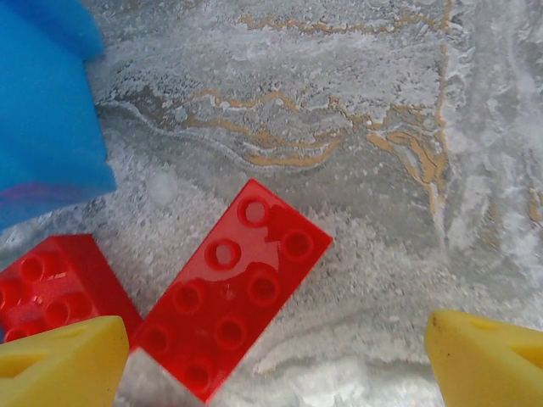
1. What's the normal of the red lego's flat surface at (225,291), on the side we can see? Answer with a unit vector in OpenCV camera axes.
(-0.09, -0.04, -0.99)
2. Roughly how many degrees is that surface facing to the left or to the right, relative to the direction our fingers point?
6 degrees left.
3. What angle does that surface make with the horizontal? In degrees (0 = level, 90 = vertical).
1 degree.
